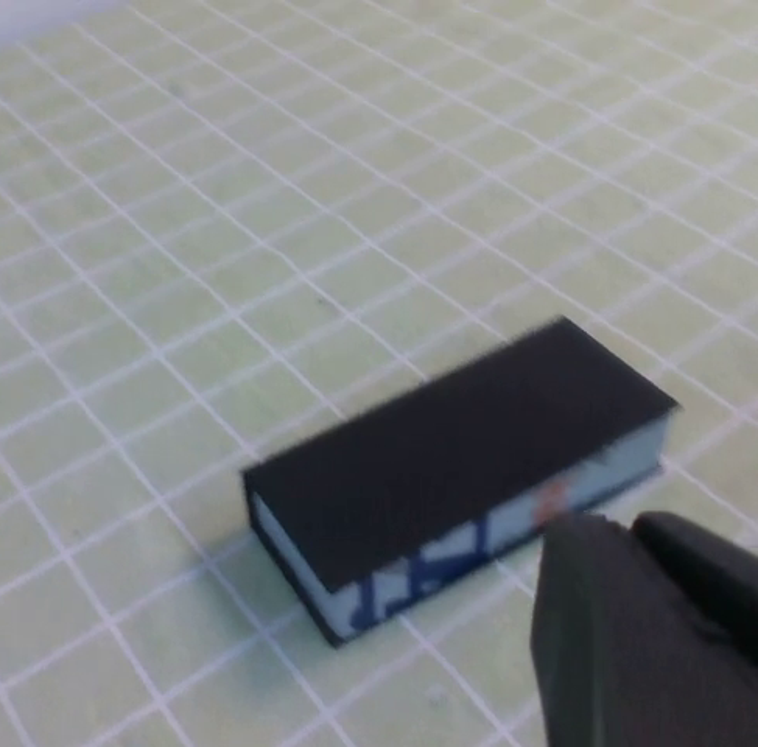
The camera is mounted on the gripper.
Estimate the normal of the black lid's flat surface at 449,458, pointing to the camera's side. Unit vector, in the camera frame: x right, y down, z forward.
(0.04, -0.69, -0.73)
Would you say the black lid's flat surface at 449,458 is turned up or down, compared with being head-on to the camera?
up
